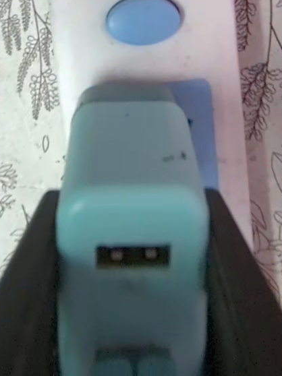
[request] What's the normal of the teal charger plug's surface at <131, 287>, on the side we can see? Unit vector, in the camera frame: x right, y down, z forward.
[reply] [0.04, 0.48, -0.88]
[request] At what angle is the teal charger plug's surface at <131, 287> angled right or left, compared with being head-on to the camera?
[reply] Right by 2 deg
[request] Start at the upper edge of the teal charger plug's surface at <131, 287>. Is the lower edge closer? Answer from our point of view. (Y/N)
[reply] N
